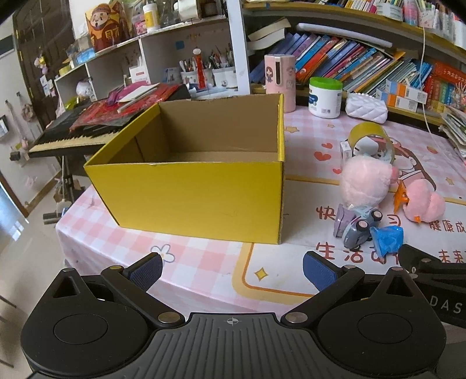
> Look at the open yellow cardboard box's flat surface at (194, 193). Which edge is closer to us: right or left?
Right
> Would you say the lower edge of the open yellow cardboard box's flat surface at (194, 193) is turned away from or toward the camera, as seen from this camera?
Away
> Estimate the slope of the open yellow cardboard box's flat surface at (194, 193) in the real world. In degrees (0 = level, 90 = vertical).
90 deg
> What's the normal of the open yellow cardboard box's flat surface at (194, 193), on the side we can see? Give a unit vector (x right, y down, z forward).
x=-0.17, y=0.66, z=-0.74
